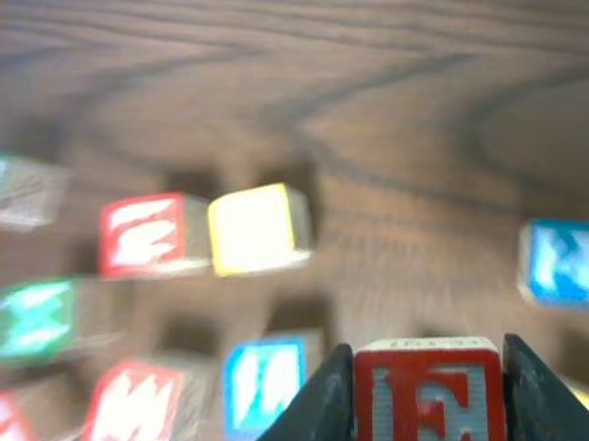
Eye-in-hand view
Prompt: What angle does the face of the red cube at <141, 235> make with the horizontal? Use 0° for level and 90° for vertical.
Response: 1 deg.

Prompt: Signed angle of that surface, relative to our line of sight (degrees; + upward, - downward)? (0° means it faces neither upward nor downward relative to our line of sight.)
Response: 7

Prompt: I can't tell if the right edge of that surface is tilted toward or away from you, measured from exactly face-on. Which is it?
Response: Toward me.

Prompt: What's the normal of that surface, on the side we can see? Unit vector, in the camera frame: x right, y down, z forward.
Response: (-0.34, -0.12, -0.93)

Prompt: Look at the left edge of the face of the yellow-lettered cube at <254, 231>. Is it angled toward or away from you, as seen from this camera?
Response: Away from me.

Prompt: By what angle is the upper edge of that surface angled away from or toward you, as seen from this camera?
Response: Away from me by 5 deg.

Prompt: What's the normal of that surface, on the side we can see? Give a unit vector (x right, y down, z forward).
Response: (-0.34, -0.11, -0.94)

